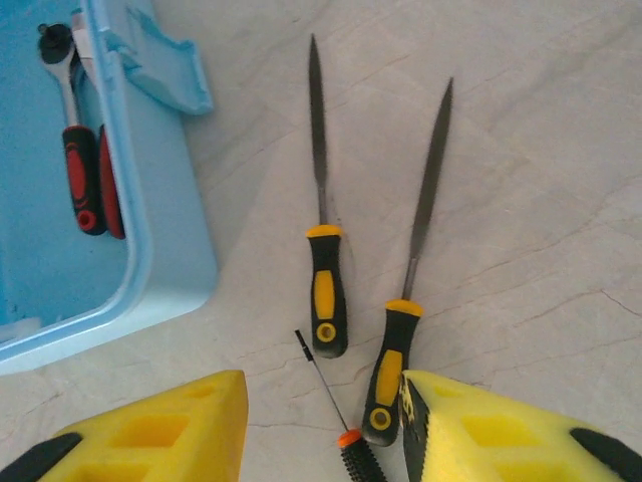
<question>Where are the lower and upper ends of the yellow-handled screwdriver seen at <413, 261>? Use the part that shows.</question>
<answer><373, 442> and <452, 78></answer>
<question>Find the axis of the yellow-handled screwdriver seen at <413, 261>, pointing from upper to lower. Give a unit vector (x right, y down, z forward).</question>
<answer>(-0.26, 0.93, -0.26)</answer>
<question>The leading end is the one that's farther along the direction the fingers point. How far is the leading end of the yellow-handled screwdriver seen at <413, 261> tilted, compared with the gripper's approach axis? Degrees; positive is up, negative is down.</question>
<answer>49</answer>
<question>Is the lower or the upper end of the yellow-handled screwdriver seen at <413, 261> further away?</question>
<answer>the upper end</answer>
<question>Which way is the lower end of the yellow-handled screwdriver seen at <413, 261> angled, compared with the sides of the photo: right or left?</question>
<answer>left</answer>
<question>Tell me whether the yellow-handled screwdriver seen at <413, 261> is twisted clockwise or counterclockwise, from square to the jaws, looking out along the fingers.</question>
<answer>clockwise</answer>
